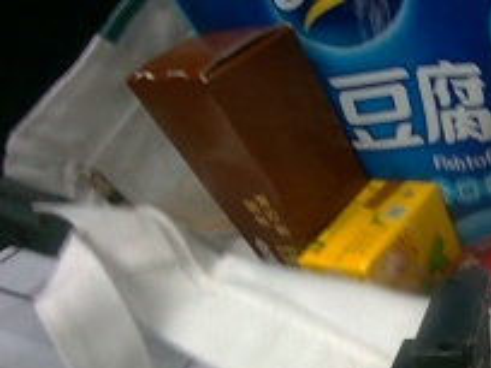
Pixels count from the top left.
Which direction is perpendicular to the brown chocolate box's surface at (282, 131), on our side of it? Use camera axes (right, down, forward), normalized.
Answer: (0.51, -0.01, -0.86)
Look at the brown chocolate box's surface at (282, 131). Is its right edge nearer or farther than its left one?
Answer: farther
